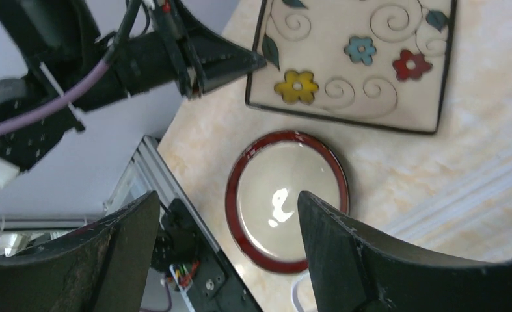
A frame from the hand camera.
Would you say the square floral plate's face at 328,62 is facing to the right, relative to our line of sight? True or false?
True.
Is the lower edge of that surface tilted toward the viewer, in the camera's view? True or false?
True.
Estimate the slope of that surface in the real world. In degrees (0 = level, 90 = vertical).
43°.
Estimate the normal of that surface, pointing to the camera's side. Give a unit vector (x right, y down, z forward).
(0.11, -0.11, -0.99)
